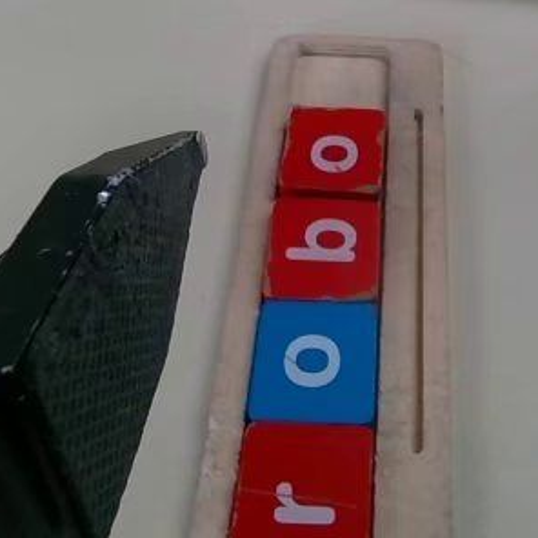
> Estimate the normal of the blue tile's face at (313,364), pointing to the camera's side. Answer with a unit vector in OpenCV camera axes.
[-0.08, -0.42, -0.90]
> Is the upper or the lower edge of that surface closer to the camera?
The lower edge
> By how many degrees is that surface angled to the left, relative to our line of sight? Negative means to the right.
2
